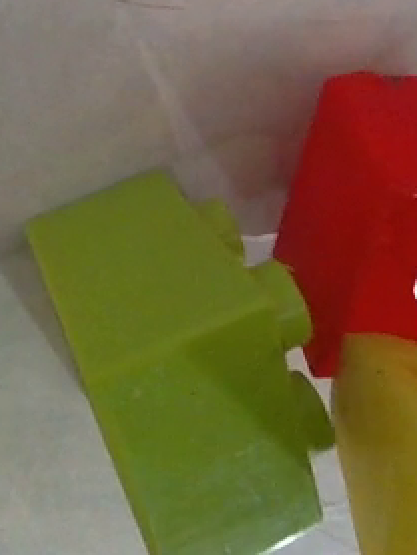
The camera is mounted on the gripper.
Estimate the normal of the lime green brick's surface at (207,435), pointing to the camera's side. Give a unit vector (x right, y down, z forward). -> x=0.38, y=0.46, z=-0.80
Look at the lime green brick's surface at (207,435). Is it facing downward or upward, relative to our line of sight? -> downward
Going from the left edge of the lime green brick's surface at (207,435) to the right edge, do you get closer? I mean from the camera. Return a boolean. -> false
